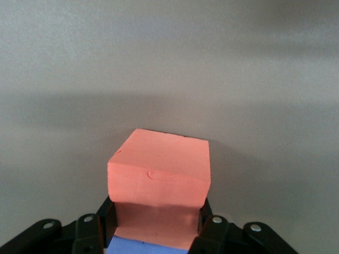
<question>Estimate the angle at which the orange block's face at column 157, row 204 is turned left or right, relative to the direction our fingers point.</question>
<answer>left by 5°</answer>
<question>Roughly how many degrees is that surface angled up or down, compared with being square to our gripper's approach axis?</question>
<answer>down by 17°</answer>
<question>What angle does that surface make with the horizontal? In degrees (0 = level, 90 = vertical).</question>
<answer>8°</answer>
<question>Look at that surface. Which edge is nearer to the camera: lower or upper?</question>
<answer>the upper edge</answer>
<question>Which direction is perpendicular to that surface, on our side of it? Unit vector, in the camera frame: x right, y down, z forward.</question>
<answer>[-0.08, 0.37, -0.92]</answer>
